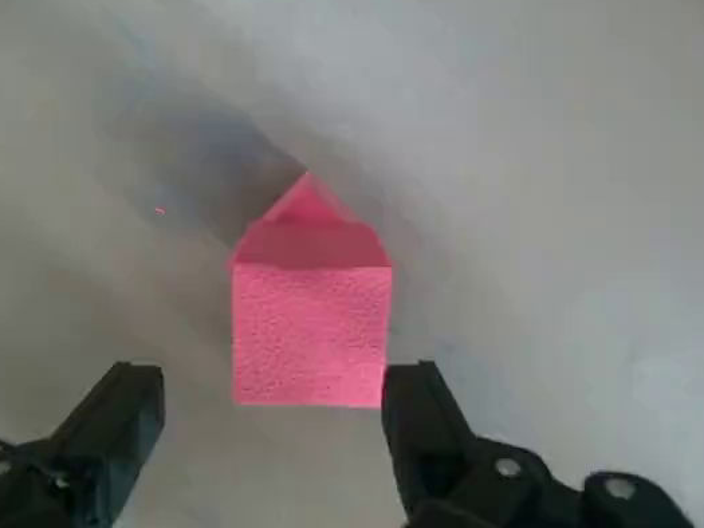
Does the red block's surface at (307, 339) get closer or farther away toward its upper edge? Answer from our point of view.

Closer

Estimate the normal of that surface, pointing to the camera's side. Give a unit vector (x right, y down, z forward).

[0.07, 0.31, -0.95]

